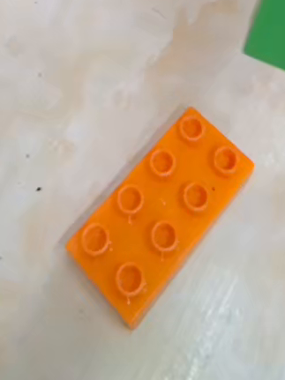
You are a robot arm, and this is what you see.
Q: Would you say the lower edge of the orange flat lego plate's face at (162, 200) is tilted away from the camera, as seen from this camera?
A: No.
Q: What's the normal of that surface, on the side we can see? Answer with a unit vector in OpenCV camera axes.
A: [-0.04, -0.32, -0.95]
